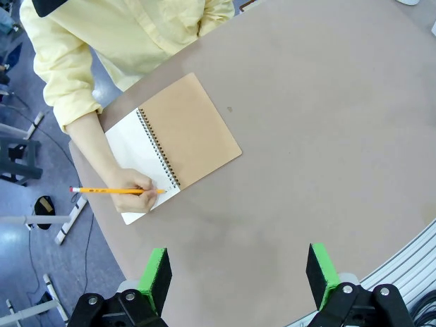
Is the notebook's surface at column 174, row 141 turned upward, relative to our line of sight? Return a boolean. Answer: true
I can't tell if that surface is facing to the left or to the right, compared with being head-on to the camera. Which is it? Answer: left
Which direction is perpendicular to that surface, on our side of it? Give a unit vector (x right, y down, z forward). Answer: x=-0.21, y=-0.14, z=-0.97
